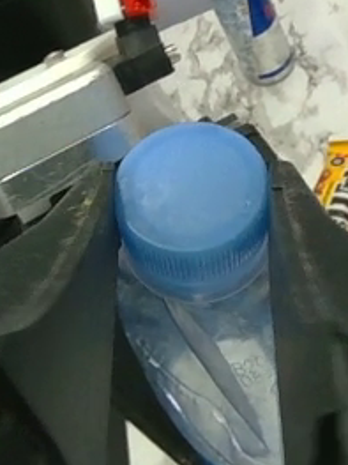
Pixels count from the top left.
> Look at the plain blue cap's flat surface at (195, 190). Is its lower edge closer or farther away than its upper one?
closer
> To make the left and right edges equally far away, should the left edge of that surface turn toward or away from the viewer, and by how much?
turn it toward the viewer by 4 degrees
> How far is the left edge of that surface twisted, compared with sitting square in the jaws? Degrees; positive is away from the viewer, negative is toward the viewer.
1
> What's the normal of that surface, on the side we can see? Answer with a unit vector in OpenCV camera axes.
x=-0.09, y=-0.40, z=-0.91
